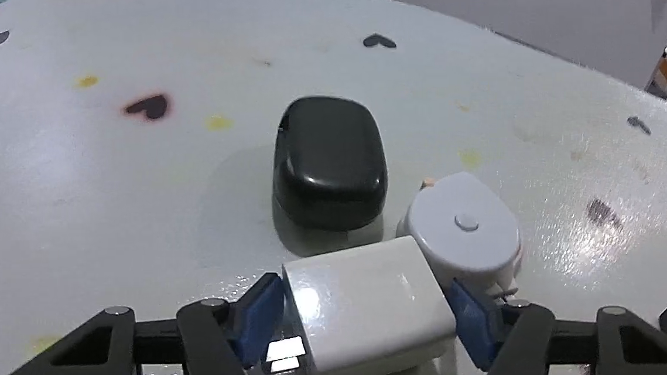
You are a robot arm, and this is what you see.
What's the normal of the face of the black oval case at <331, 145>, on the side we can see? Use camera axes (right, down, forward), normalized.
(0.11, -0.70, -0.70)
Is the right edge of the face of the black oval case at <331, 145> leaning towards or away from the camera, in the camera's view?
Away from the camera.
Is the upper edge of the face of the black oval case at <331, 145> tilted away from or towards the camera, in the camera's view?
Away from the camera.
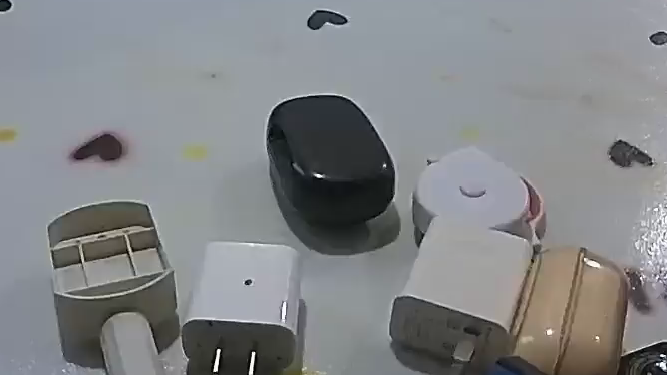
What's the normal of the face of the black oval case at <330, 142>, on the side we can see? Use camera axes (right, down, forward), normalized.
(0.03, -0.77, -0.64)
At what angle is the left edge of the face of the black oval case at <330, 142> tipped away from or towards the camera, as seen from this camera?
Towards the camera by 2 degrees.
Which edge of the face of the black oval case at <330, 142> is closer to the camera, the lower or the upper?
The lower edge.
